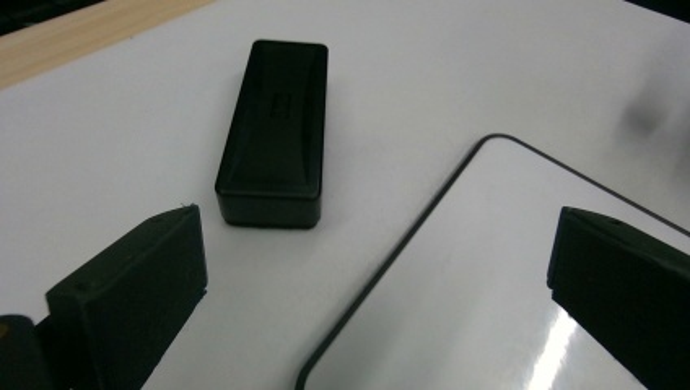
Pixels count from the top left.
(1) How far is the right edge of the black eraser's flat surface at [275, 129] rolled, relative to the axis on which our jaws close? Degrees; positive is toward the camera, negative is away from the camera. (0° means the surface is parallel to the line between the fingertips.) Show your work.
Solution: Normal (right, down, forward): [0.08, -0.54, -0.84]
Line between the fingertips: [1.00, 0.00, 0.00]
Result: -5
